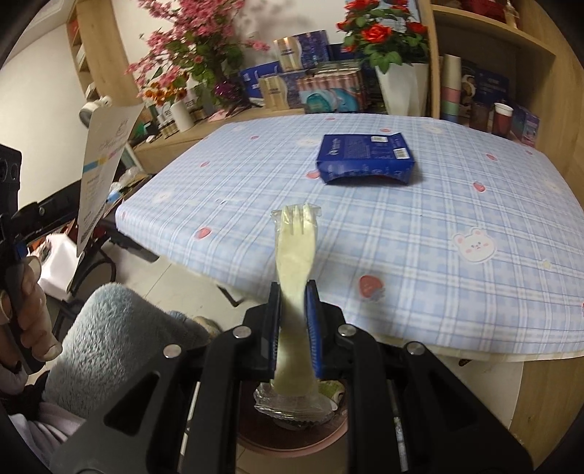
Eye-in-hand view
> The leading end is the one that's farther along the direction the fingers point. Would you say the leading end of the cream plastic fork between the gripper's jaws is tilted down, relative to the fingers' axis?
Nope.
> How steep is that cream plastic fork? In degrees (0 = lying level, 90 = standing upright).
13 degrees.
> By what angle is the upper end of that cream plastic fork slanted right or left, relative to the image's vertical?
Right by 2 degrees.
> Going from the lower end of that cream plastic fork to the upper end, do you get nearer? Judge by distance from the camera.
Nope.
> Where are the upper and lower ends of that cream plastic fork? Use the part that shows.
(297,204) and (291,395)
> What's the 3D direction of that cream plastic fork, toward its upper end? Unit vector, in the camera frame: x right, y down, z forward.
x=0.03, y=-0.87, z=0.49
